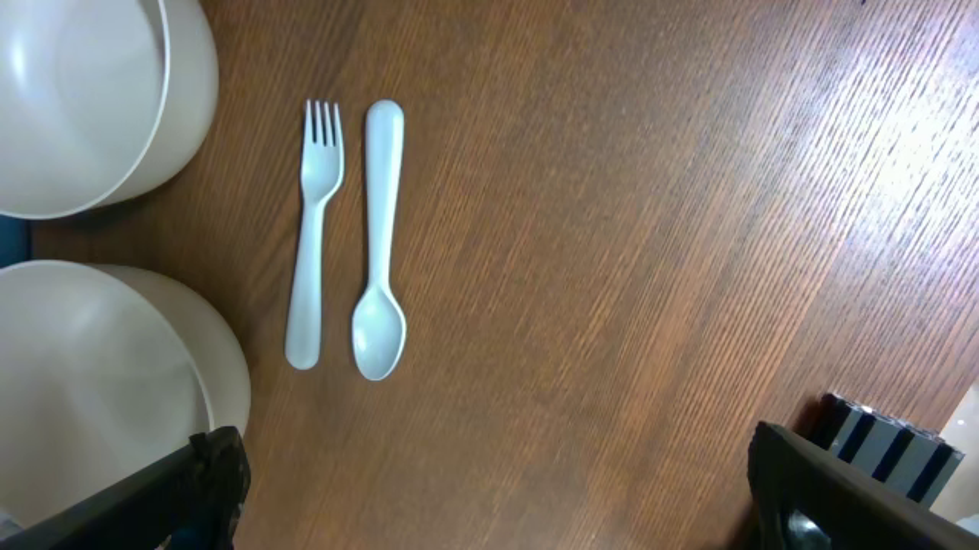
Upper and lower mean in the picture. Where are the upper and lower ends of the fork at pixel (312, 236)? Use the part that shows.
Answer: (329, 103) and (296, 368)
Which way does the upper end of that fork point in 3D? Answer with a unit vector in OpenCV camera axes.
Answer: [0.18, -0.97, -0.16]
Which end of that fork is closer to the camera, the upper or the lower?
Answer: upper
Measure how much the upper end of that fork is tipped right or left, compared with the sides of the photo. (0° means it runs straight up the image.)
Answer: right by 7 deg
